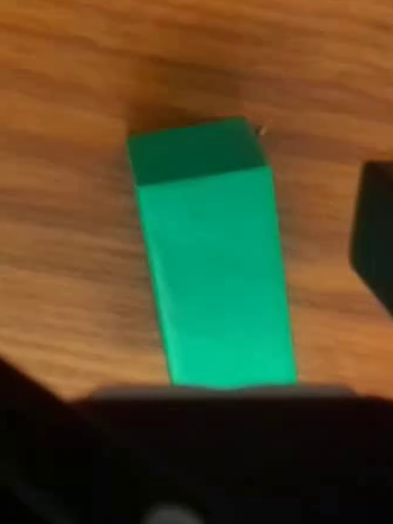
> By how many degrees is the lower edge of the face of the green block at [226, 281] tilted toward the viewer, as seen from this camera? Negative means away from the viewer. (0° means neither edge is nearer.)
-28
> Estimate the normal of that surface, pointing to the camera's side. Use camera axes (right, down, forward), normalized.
[0.05, 0.45, -0.89]
